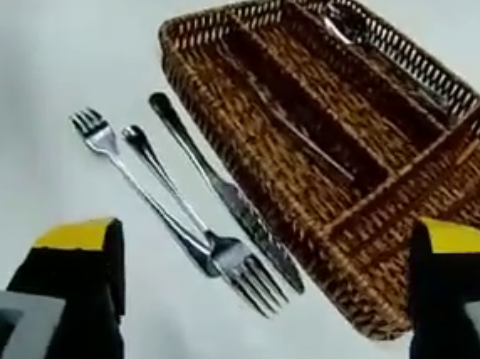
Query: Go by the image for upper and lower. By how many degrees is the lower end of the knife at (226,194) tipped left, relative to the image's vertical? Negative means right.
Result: -39
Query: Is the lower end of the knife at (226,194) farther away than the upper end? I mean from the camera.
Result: no
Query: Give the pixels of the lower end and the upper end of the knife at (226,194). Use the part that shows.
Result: (307,287) and (152,94)
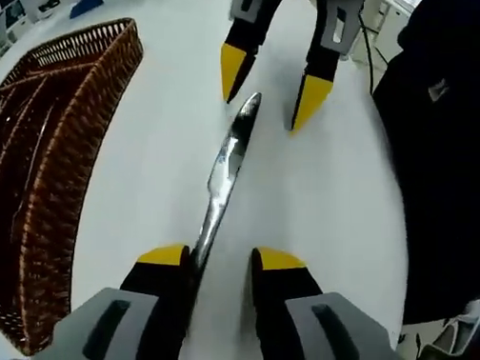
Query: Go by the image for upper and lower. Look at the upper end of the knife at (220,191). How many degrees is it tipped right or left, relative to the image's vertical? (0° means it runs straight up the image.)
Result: 17° right
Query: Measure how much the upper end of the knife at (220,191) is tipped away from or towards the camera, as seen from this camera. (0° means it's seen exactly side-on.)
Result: 19° away from the camera
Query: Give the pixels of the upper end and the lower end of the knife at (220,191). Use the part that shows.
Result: (251,90) and (188,290)
